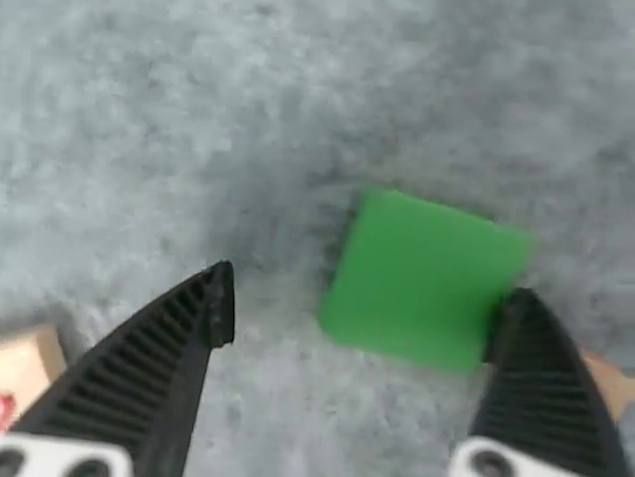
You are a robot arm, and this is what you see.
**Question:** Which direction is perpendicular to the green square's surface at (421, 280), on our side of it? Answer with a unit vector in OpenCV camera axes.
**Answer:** (0.06, 0.24, -0.97)

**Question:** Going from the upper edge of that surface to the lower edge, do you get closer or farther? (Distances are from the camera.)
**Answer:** farther

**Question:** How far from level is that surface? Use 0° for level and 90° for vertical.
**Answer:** 1°

